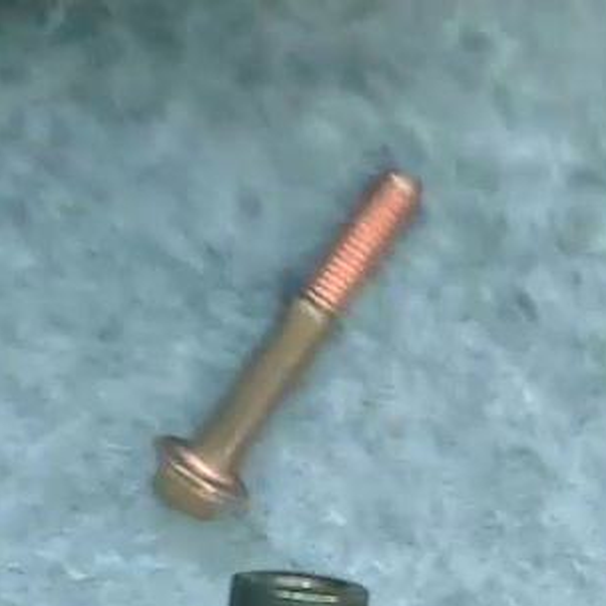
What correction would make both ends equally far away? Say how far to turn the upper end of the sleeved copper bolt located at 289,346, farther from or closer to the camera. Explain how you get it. Ends: upper 408,176; lower 174,508
Axis, lower to upper (right, down, forward): [0.58, -0.81, -0.04]
Result: turn it farther from the camera by 5 degrees
